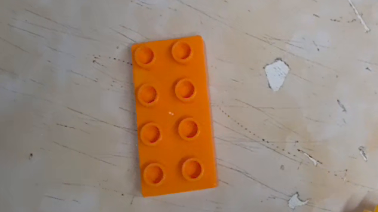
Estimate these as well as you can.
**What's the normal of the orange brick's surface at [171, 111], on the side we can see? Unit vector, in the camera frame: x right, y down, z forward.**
[-0.24, -0.19, -0.95]

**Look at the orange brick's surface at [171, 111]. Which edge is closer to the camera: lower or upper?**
Lower.

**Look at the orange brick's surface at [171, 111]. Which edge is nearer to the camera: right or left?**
Right.

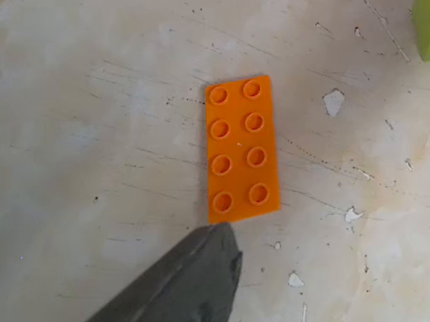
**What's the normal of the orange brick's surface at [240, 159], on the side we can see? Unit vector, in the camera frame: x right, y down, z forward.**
[-0.25, -0.16, -0.96]

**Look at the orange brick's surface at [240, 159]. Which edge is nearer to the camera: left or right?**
Right.

